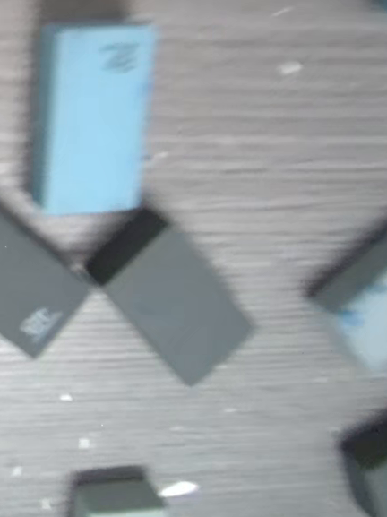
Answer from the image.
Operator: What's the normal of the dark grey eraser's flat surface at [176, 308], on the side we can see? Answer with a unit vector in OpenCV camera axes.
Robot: [0.63, 0.42, -0.66]
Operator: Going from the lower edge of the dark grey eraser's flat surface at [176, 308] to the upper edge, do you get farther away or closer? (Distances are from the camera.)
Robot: closer
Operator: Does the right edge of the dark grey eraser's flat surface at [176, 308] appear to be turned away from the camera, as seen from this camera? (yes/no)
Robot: yes
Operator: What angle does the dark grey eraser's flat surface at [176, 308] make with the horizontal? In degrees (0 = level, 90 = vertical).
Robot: 1 deg
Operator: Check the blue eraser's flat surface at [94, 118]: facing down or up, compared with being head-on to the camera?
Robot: down
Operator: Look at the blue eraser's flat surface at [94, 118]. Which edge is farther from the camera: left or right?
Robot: the right edge
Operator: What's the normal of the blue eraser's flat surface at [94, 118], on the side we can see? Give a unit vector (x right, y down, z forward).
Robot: [0.60, 0.44, -0.67]
